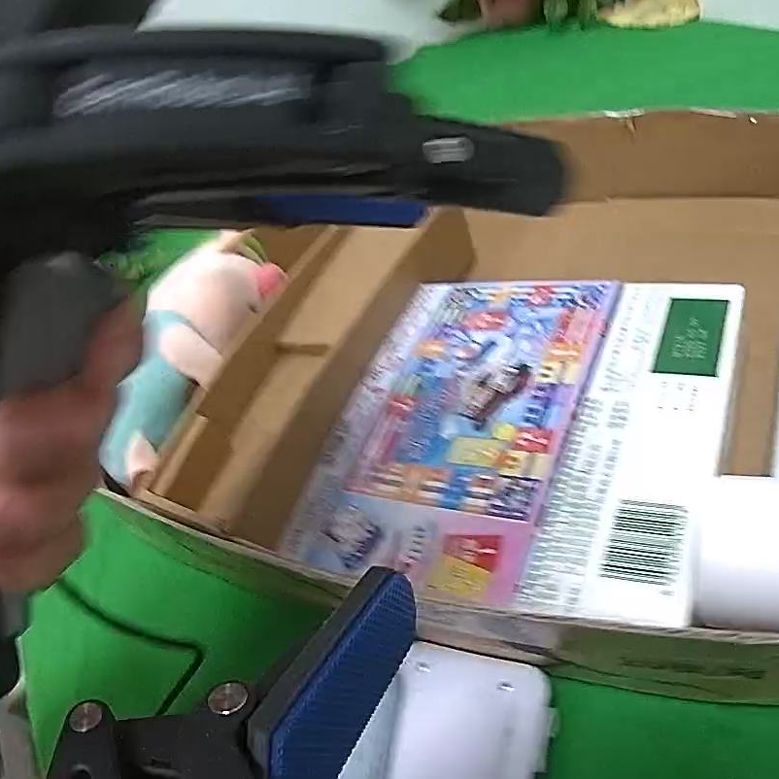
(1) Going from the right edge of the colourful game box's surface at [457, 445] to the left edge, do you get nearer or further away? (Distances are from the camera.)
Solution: Further away
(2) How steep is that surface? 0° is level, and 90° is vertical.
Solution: 4°
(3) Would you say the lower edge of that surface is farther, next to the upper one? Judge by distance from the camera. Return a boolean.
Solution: False
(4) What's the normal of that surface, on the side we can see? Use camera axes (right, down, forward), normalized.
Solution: x=-0.47, y=-0.63, z=-0.62
